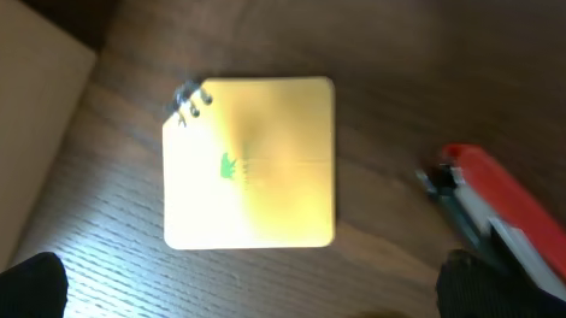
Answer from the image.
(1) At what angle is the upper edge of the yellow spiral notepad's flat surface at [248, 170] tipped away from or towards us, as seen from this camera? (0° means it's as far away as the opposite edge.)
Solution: 5 degrees towards
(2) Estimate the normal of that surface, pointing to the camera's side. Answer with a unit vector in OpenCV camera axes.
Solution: x=0.09, y=0.06, z=-0.99
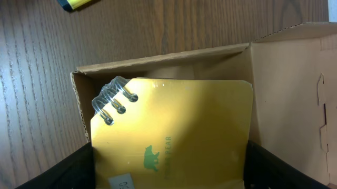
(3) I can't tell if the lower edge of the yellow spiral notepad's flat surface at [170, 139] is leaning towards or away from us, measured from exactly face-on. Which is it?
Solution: away
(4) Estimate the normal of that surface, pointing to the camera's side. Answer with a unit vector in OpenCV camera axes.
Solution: x=0.06, y=0.10, z=-0.99
